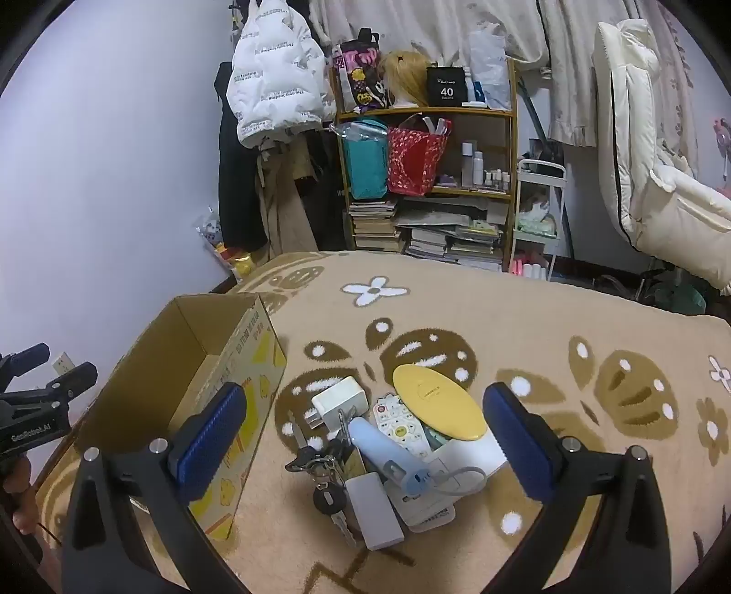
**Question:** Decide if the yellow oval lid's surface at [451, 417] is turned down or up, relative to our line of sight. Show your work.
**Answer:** Normal (right, down, forward): [-0.28, -0.89, -0.36]
Result: Up.

